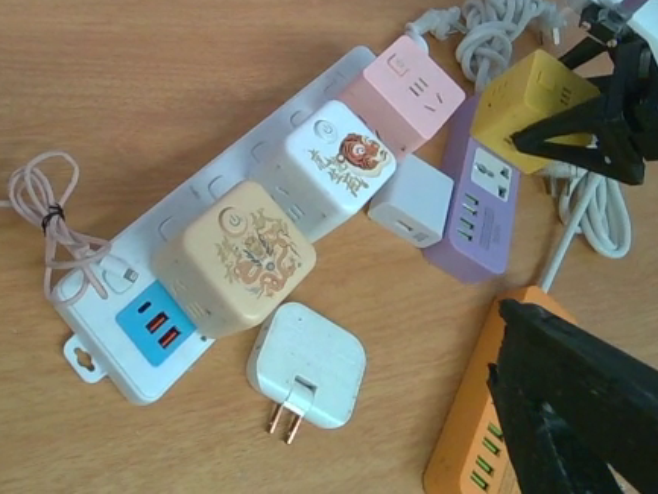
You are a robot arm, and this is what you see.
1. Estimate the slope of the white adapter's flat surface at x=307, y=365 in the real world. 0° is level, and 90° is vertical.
2°
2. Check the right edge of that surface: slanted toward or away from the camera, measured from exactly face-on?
away
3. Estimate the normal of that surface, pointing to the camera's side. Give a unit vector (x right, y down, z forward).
(0.47, -0.29, -0.83)
